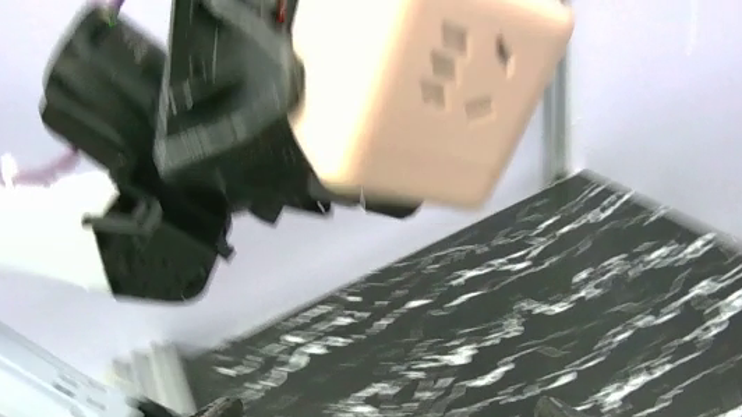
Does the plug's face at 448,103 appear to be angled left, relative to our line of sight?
No.

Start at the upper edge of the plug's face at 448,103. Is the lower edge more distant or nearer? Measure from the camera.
More distant.

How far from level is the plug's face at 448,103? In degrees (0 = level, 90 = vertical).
86°.

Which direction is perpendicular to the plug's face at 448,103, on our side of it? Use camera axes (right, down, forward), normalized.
x=0.27, y=0.49, z=-0.83

